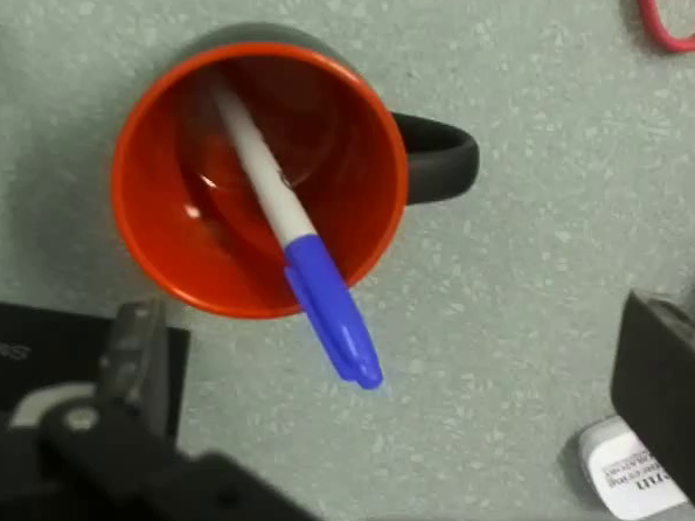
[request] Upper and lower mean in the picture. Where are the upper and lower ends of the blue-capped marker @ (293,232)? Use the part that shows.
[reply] (218,77) and (369,390)
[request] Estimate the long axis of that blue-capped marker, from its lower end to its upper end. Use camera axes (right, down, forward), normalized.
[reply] (-0.40, -0.77, 0.50)
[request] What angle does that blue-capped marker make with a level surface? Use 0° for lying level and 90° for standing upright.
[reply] 55 degrees.
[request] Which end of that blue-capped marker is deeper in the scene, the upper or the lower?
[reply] Upper.
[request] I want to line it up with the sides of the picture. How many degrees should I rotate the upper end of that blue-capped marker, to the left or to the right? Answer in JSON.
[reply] {"turn": "right", "degrees": 26}
